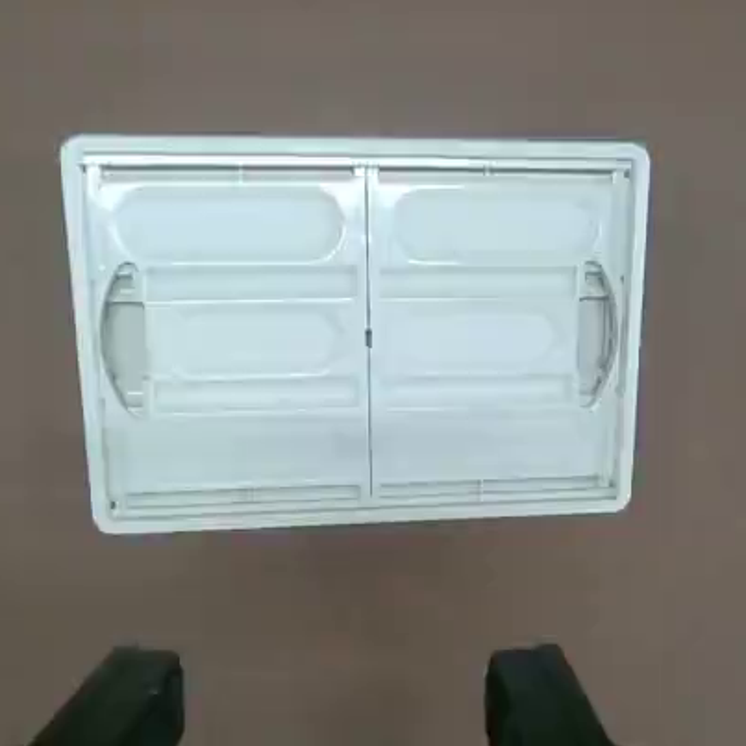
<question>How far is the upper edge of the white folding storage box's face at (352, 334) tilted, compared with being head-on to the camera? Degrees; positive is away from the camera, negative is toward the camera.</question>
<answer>-3</answer>
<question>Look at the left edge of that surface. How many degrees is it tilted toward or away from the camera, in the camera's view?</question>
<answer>toward the camera by 4°</answer>
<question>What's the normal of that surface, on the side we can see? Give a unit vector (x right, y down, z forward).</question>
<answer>(0.10, 0.11, -0.99)</answer>
